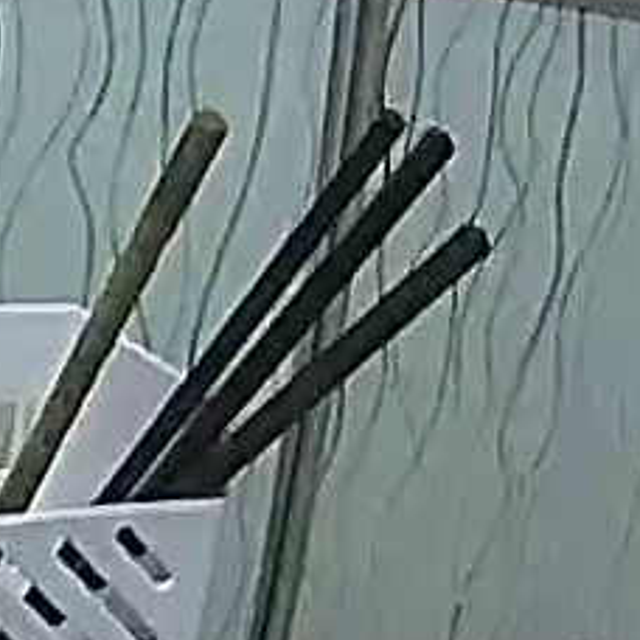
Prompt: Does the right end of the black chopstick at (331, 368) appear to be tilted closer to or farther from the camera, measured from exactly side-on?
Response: Closer.

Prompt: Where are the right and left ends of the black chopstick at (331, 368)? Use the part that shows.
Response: (486, 230) and (174, 506)

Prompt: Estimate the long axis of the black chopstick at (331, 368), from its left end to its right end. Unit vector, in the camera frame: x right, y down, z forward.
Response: (0.73, -0.65, -0.22)

